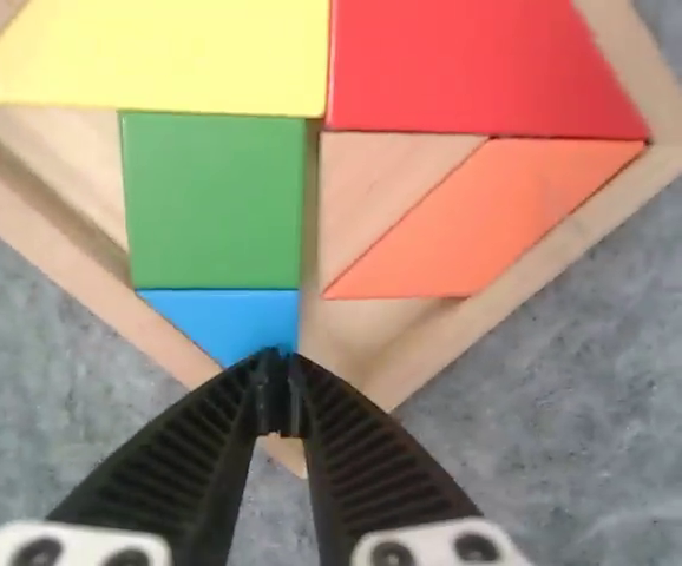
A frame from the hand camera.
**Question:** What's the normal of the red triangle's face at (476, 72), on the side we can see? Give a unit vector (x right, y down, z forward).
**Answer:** x=0.18, y=0.35, z=-0.92

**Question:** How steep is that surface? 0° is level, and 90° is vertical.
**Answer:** 3°.

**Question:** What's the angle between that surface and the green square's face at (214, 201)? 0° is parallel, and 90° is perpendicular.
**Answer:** 3°.

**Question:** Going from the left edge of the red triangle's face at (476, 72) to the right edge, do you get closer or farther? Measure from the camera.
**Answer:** Farther.

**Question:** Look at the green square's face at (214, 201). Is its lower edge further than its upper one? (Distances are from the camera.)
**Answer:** Yes.

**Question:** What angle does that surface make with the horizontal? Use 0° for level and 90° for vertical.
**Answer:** 3°.

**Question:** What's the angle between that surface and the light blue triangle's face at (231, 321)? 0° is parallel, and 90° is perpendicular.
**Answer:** 2°.

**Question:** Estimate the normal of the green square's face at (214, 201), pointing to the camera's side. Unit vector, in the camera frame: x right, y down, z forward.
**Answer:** x=0.13, y=0.36, z=-0.92

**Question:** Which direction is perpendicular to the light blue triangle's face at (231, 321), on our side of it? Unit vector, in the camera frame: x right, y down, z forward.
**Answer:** x=0.14, y=0.38, z=-0.91

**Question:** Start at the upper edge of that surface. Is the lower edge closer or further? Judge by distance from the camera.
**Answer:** Further.

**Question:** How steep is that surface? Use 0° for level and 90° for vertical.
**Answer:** 4°.

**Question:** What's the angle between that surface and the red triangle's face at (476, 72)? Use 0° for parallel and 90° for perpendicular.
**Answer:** 3°.

